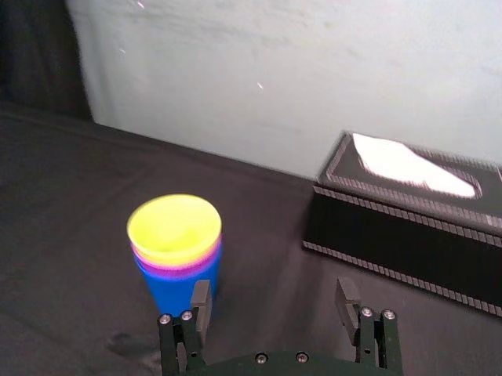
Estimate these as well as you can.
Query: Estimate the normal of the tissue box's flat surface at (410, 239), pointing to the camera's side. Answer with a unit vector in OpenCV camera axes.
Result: [-0.44, 0.51, -0.74]
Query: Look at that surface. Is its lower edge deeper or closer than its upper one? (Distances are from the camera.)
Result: deeper
